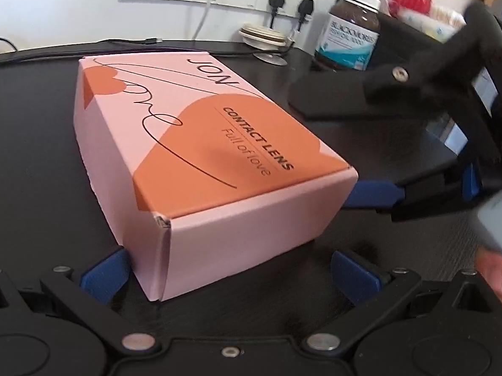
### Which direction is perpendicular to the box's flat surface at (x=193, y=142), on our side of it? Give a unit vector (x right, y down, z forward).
(0.27, -0.72, -0.64)

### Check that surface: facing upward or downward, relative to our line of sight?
upward

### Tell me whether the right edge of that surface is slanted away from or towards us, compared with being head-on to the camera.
away from us

